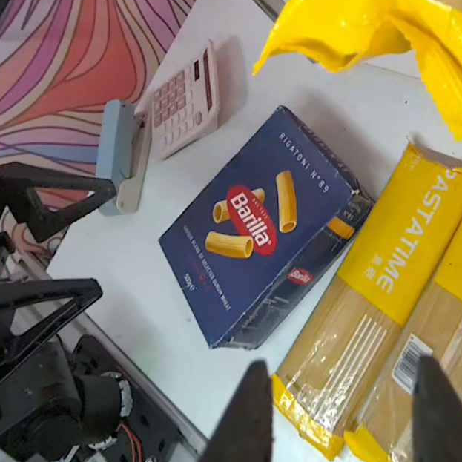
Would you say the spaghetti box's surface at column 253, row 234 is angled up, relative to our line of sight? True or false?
true
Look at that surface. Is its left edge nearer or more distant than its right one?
more distant
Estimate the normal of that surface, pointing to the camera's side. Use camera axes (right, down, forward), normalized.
(-0.57, -0.25, -0.78)
